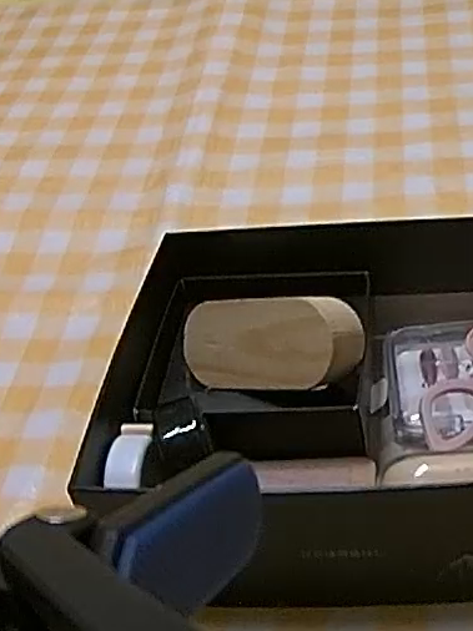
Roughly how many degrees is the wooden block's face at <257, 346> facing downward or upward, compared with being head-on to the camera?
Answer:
3° downward
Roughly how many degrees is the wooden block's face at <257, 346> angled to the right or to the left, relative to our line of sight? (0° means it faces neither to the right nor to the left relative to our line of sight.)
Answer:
40° to the left
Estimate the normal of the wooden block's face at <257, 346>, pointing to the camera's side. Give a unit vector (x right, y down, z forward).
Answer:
x=-0.66, y=0.02, z=-0.75
